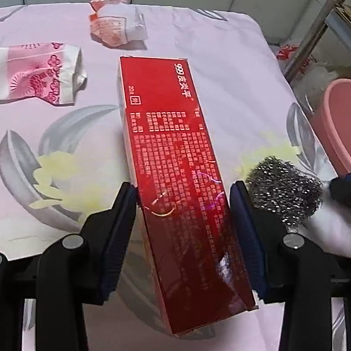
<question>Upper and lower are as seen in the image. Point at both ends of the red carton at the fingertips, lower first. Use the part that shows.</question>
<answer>214,326 and 149,50</answer>
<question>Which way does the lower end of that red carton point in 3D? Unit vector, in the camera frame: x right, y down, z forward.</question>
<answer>[0.21, 0.92, -0.34]</answer>
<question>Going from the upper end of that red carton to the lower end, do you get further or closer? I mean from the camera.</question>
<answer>closer</answer>
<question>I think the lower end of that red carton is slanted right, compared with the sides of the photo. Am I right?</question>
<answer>yes</answer>
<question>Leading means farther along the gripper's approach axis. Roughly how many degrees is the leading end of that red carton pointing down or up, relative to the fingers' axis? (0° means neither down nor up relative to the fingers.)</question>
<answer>up by 43°</answer>
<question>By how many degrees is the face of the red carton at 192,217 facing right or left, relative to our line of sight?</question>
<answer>right by 18°</answer>
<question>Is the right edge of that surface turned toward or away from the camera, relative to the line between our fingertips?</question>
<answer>away from the camera</answer>
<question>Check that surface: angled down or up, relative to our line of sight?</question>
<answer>up</answer>
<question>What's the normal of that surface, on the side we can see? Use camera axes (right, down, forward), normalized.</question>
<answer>[0.24, -0.39, -0.89]</answer>
